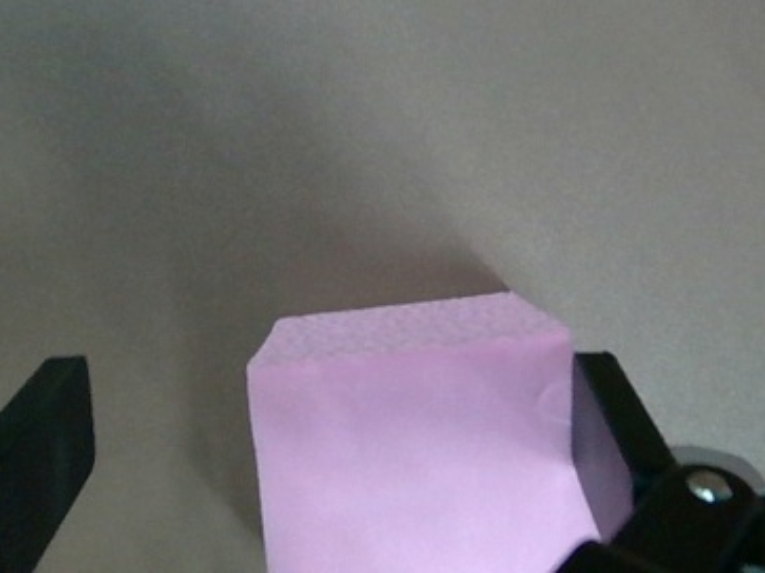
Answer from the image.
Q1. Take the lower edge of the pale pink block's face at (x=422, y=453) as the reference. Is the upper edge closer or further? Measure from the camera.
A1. Closer

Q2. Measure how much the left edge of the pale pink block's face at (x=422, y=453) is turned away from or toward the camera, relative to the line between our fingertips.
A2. 0 deg

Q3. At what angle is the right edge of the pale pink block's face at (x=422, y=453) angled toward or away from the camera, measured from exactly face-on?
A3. 3 deg away from the camera

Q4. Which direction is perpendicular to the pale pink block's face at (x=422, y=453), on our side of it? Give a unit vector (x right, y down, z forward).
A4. x=0.01, y=0.08, z=-1.00

